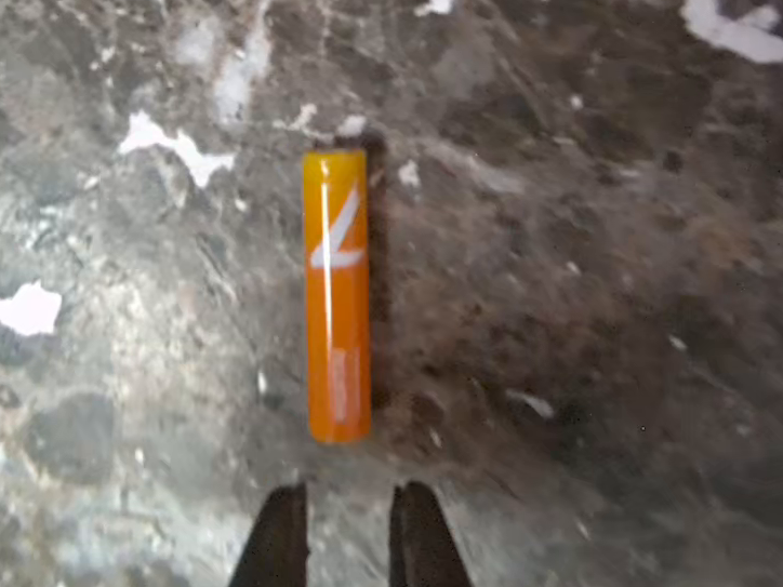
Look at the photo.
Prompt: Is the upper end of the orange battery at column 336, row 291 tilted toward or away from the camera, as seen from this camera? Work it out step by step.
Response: Ends: upper column 331, row 151; lower column 341, row 443
Axis, lower to upper (right, down, forward): x=-0.02, y=-0.96, z=-0.28
Result: Toward.

